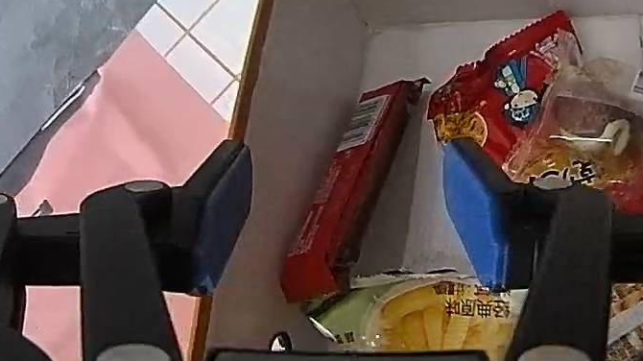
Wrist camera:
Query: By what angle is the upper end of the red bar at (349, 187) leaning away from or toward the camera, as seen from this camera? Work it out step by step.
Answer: Ends: upper (401, 68); lower (297, 304)
Axis, lower to upper (right, down, forward): (0.34, -0.72, 0.60)
Result: away from the camera by 38°
